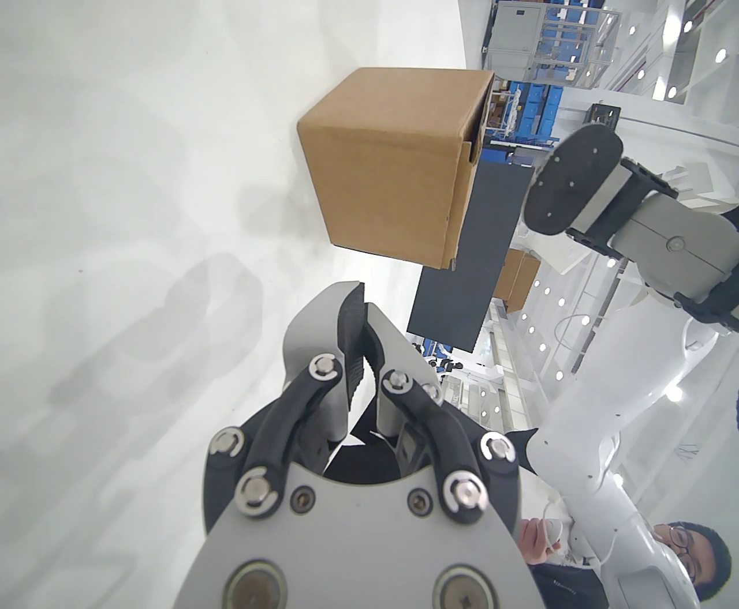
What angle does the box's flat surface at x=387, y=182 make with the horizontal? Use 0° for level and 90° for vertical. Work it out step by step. Normal (right, down, forward): x=-0.38, y=0.79, z=-0.47
Up: x=0.92, y=0.25, z=-0.31
Result: 90°
